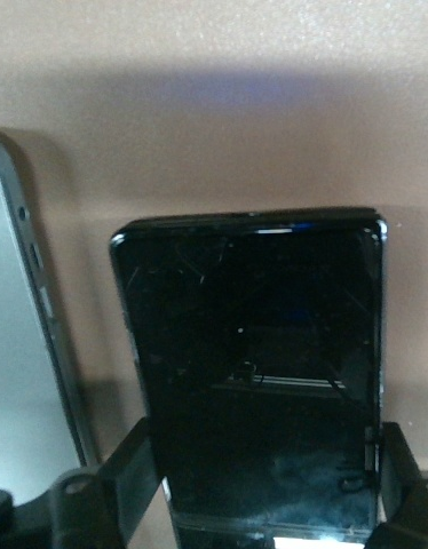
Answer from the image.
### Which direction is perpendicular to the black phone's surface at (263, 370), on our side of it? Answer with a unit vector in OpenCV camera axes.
(-0.25, 0.34, -0.91)

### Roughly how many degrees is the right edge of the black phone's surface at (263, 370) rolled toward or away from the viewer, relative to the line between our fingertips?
4° toward the viewer.

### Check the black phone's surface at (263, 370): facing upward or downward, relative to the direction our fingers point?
Downward.

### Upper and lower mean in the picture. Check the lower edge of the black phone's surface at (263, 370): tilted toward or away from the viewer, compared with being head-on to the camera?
Away from the viewer.

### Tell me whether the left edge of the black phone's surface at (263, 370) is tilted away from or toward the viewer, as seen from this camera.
Away from the viewer.

